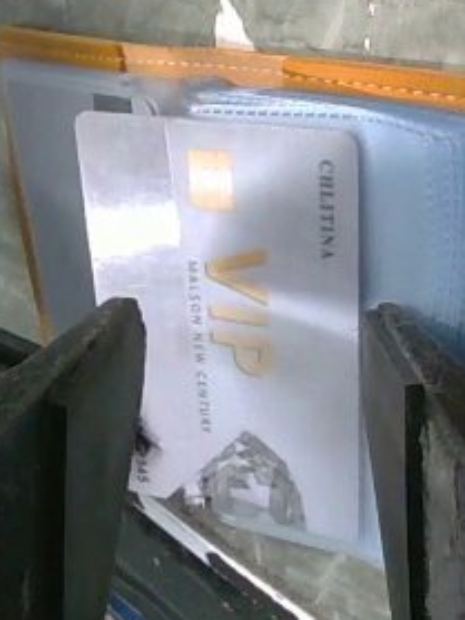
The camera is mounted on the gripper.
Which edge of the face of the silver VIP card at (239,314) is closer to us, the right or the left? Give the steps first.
Normal (right, down, forward): x=-0.65, y=0.40, z=-0.65
Result: right
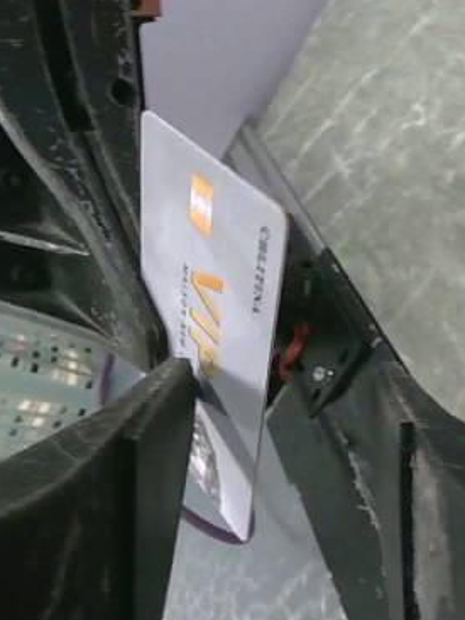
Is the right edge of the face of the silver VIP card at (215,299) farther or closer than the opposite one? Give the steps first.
Normal (right, down, forward): x=-0.84, y=0.26, z=-0.47
Result: closer
